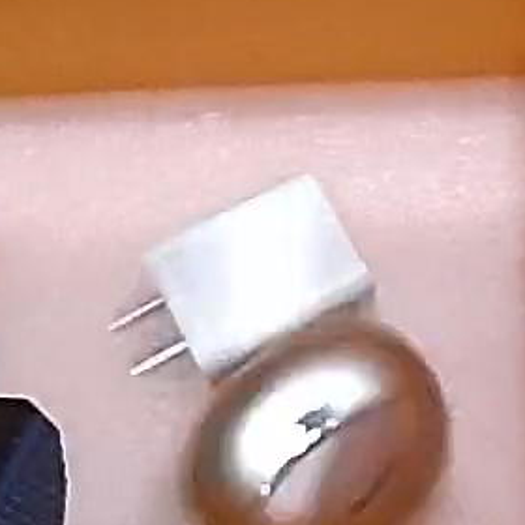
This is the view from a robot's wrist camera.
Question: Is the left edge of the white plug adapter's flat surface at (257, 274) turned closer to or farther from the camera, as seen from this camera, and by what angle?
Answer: farther by 5°

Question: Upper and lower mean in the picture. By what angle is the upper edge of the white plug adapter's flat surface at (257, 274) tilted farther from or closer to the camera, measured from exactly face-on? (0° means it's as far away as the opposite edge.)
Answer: farther by 18°

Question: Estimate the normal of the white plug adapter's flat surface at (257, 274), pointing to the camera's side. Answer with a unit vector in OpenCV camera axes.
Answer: [-0.07, -0.31, -0.95]

